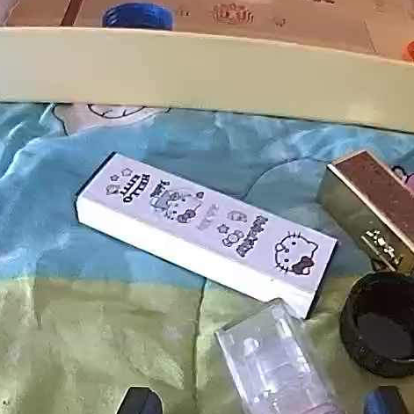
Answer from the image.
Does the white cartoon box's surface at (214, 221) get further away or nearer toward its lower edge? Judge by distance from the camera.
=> nearer
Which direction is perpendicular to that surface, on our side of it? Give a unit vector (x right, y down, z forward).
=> (0.07, -0.67, -0.74)
